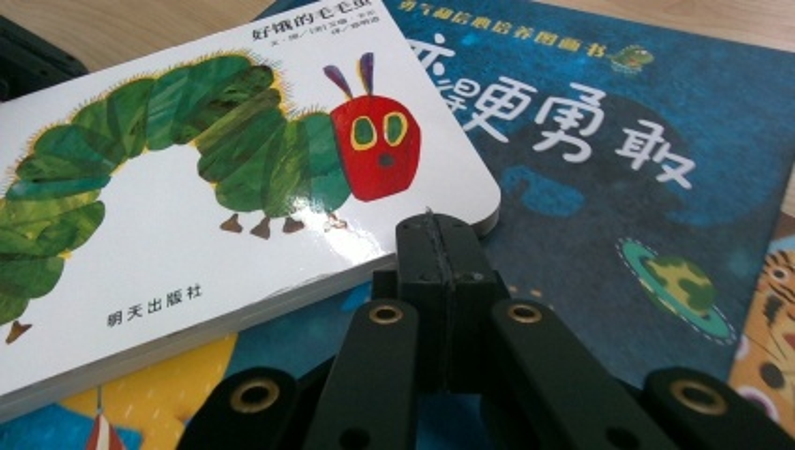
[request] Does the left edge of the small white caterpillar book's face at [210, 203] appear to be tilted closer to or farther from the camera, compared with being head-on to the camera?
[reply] Farther from the camera
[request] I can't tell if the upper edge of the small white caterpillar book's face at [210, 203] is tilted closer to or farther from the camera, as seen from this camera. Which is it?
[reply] Farther from the camera
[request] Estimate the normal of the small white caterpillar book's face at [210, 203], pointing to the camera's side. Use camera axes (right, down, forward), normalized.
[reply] [-0.11, -0.50, -0.86]
